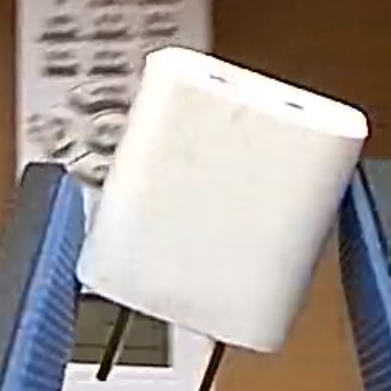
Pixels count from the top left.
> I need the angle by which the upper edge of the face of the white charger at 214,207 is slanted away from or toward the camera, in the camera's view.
10° toward
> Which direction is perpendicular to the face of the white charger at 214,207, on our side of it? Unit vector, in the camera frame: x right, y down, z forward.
[-0.10, 0.16, -0.98]
